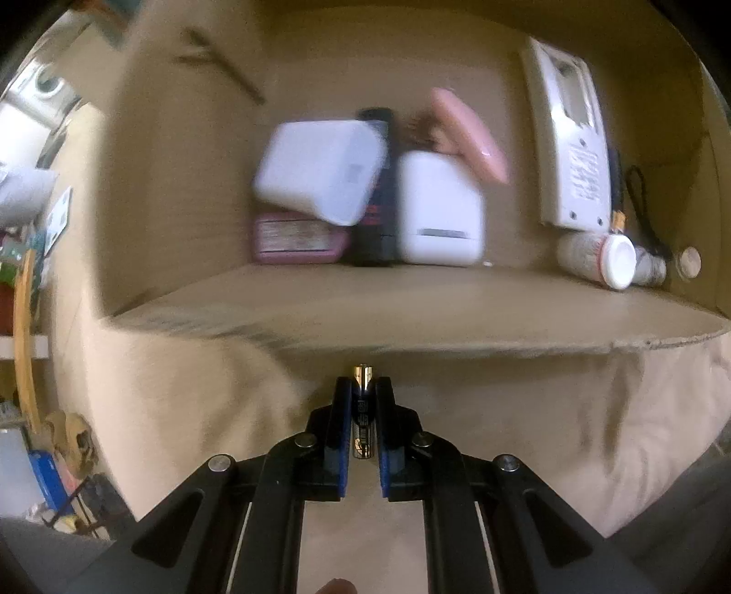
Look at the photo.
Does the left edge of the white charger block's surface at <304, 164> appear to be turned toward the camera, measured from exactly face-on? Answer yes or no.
no
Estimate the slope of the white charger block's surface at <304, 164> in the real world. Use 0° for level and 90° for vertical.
22 degrees
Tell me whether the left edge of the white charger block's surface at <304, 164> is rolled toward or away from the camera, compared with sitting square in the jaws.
away from the camera
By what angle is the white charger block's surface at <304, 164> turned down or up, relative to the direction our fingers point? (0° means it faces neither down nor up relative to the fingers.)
up by 16 degrees
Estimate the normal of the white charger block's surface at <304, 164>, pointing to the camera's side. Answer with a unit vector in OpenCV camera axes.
x=-0.37, y=-0.06, z=-0.93
